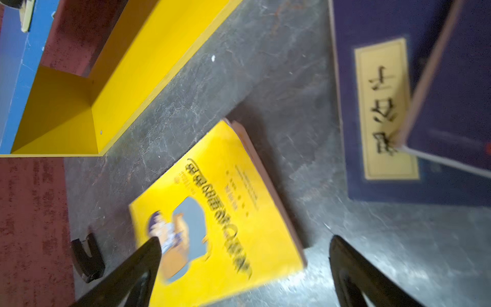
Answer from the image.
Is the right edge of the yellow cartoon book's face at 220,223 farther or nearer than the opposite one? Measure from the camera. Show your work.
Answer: Normal (right, down, forward): (-0.49, 0.02, -0.87)
Result: nearer
